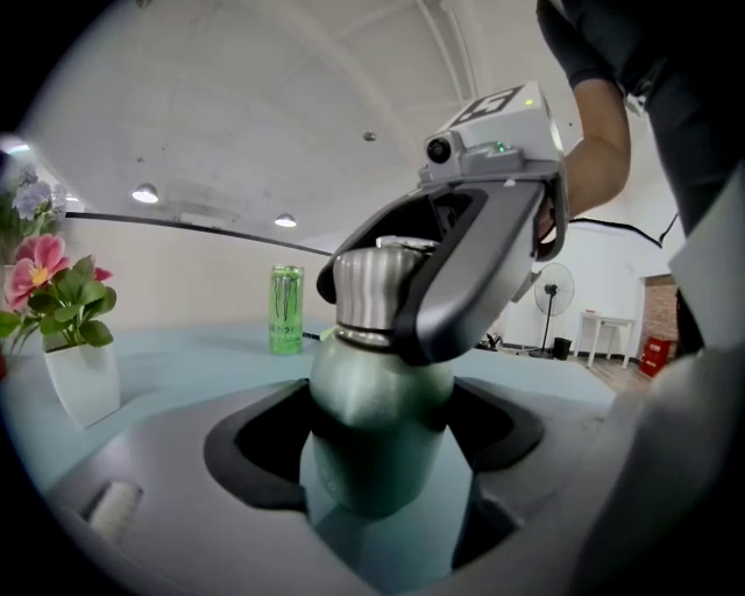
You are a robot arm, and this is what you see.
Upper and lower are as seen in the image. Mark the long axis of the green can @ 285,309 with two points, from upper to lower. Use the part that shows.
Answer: 287,265 and 286,354
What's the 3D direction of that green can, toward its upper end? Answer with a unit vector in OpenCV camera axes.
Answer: (0.06, -1.00, -0.08)
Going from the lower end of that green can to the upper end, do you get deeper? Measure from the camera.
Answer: no
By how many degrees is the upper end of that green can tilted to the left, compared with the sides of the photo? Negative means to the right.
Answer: 0
